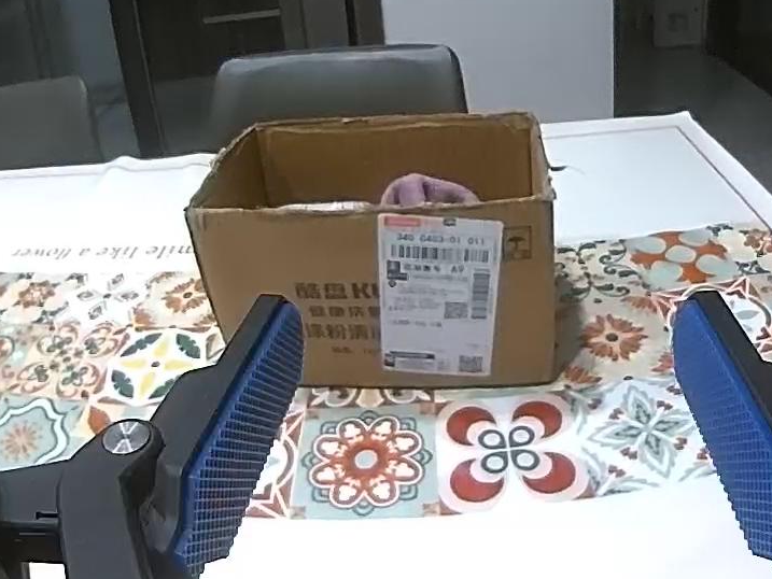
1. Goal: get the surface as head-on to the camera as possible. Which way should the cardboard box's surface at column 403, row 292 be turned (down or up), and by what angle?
Turn it 38° up.
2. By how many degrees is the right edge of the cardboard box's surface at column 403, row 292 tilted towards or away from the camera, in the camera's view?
8° towards.
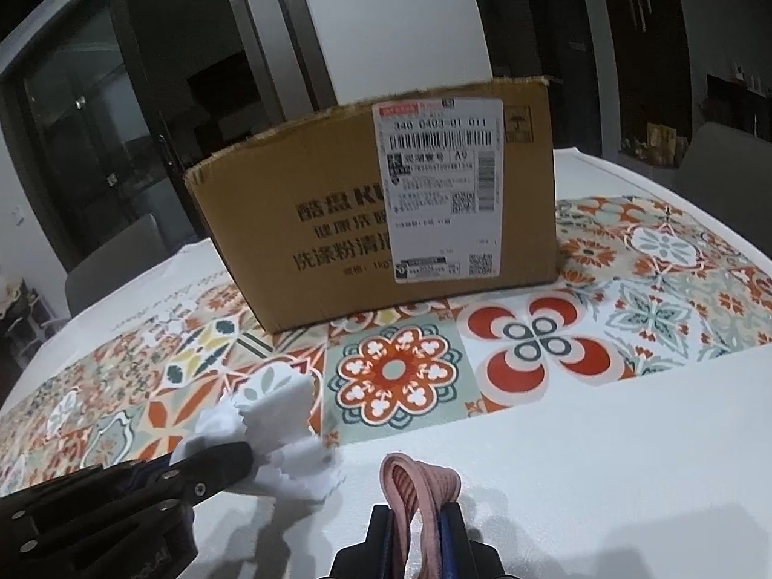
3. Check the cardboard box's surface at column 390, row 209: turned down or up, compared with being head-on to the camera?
Down.
